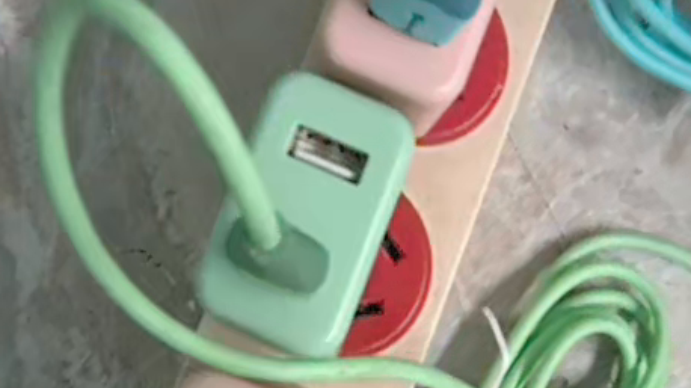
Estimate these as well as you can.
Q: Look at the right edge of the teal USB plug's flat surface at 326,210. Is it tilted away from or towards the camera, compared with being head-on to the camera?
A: towards the camera
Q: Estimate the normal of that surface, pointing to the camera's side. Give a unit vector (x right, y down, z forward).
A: [-0.13, -0.03, -0.99]
